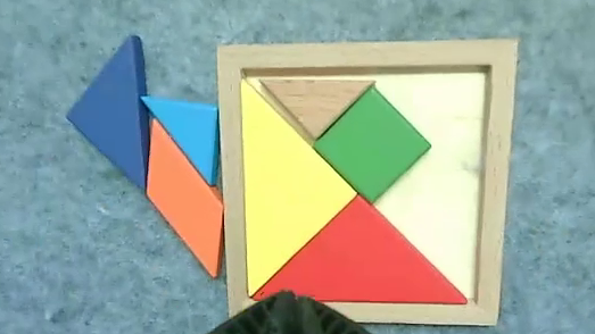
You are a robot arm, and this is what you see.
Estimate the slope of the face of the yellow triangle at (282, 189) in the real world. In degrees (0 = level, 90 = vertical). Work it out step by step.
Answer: Normal (right, down, forward): [-0.18, 0.13, -0.97]
Up: [-0.16, 0.12, -0.98]
Result: 2 degrees.
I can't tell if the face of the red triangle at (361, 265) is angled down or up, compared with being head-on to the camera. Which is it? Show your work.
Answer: Normal (right, down, forward): [-0.16, 0.12, -0.98]
Result: Down.
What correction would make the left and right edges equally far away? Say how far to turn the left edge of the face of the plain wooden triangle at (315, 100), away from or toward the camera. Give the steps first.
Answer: Normal (right, down, forward): [-0.19, 0.13, -0.97]
Result: Turn it toward the camera by 9 degrees.
